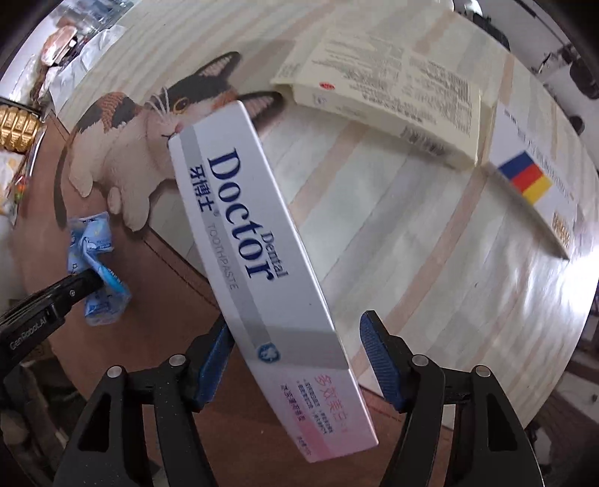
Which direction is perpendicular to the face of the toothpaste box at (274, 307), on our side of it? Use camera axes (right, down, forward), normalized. x=-0.03, y=-0.05, z=-1.00
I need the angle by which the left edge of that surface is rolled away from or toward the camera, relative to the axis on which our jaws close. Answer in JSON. {"direction": "away", "degrees": 3}
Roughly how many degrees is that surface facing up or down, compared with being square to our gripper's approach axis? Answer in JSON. {"direction": "up", "degrees": 15}
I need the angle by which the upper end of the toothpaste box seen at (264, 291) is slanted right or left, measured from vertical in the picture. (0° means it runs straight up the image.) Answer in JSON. {"direction": "left", "degrees": 22}
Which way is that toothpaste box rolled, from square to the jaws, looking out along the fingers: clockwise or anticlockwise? anticlockwise
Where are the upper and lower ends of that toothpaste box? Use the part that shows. (203, 111) and (345, 461)
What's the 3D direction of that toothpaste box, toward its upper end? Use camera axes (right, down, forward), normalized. x=-0.36, y=-0.93, z=0.05
